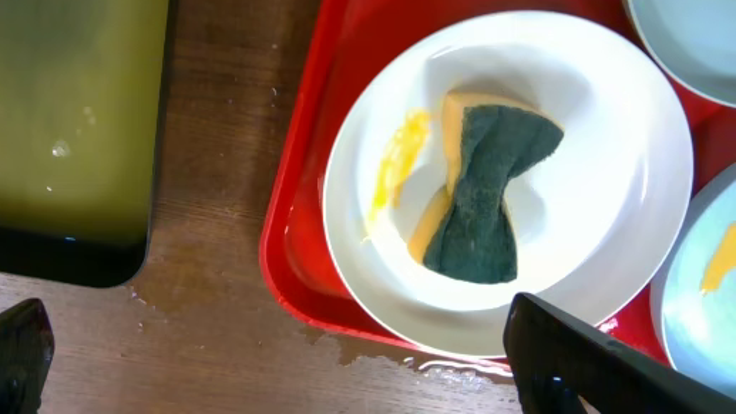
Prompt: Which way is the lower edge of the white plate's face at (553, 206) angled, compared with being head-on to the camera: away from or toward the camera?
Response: away from the camera

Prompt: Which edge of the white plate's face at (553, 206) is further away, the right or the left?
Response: the right edge

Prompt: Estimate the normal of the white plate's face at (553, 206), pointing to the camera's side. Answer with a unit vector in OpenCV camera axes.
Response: [0.15, 0.34, -0.93]

